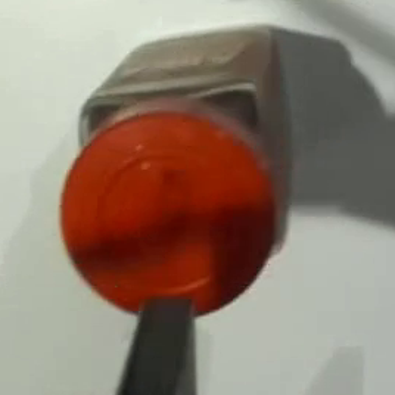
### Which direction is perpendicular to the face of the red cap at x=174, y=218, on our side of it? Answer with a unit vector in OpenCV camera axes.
x=-0.14, y=0.28, z=-0.95

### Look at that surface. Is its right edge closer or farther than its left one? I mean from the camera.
closer

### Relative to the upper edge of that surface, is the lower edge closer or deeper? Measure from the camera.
deeper

